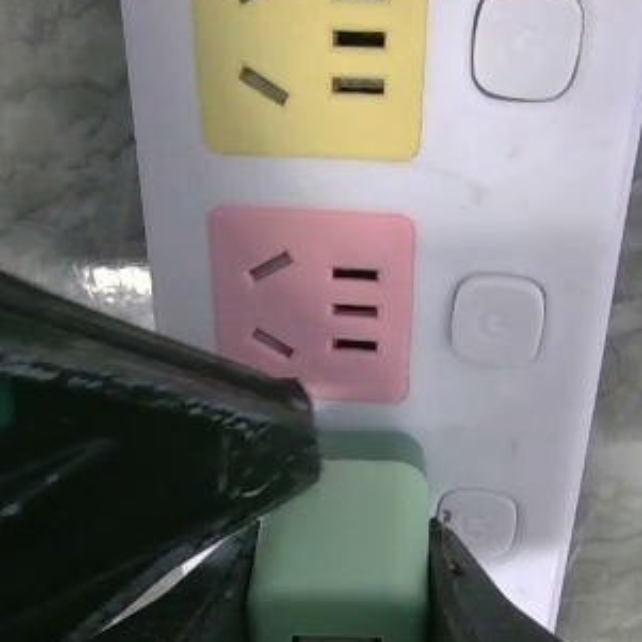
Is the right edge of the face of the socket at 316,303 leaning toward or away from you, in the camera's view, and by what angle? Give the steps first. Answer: Normal (right, down, forward): (-0.17, 0.36, -0.92)
Result: Toward me by 11 degrees
